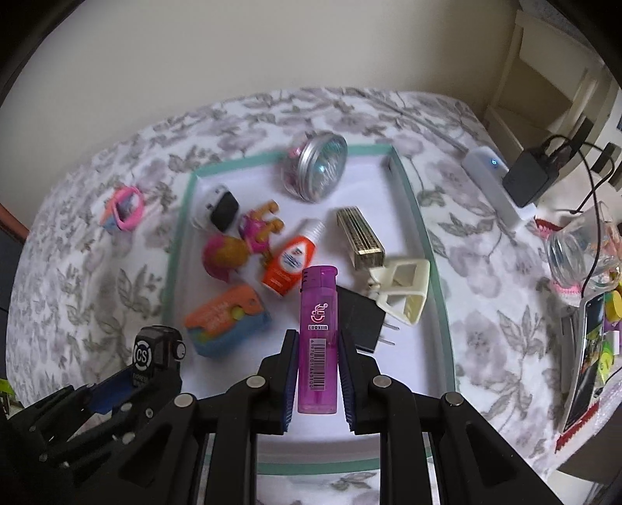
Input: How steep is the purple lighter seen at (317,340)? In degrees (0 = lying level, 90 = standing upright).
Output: 2°
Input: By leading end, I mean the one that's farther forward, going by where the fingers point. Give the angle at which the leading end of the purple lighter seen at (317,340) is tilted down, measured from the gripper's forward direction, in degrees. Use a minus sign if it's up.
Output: -53
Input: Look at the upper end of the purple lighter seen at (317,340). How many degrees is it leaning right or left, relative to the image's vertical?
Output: 0°
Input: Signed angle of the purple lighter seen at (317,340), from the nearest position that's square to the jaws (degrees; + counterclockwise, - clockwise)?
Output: 0
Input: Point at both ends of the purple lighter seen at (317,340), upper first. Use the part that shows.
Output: (317,265) and (317,413)
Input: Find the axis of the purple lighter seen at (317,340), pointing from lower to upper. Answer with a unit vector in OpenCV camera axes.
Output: x=0.01, y=-0.89, z=0.46
